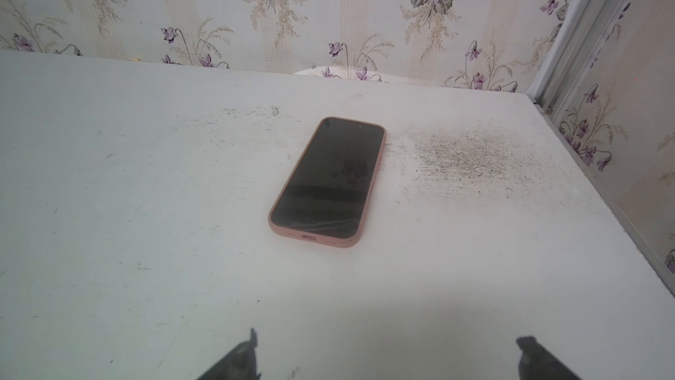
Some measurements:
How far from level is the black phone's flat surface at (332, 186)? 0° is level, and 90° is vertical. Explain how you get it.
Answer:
Normal (right, down, forward): [-0.04, -0.70, -0.71]
Up: [-0.03, -0.71, -0.71]
Result: 0°
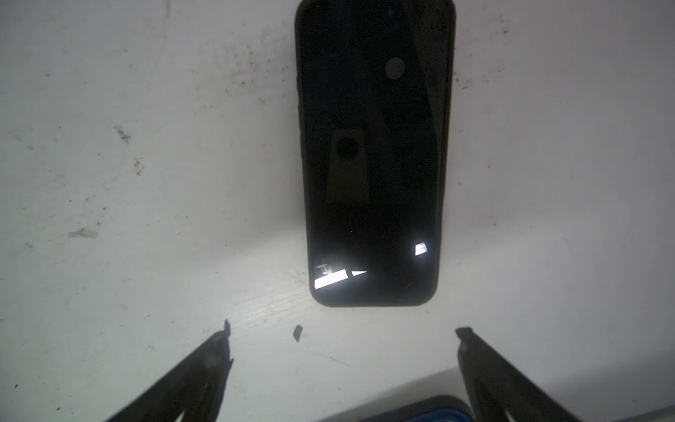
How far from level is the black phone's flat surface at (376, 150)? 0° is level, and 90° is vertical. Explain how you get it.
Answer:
Normal (right, down, forward): [-0.02, 0.23, -0.97]
Up: [-0.01, 0.21, -0.98]
Result: 1°
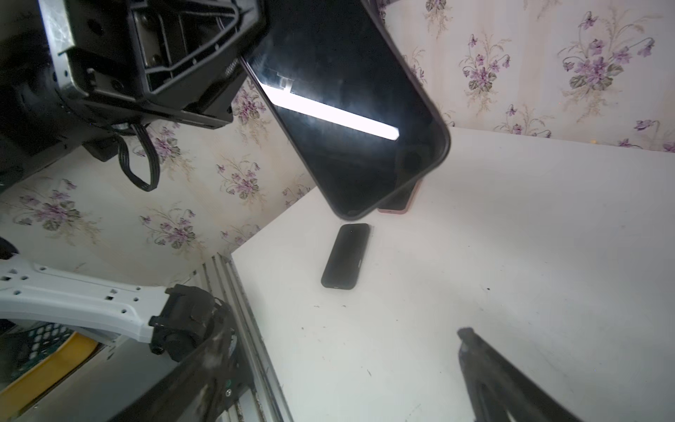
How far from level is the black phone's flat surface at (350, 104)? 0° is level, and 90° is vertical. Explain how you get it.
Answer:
Normal (right, down, forward): [-0.32, 0.17, -0.93]
Up: [-0.37, -0.72, -0.58]
Result: 57°
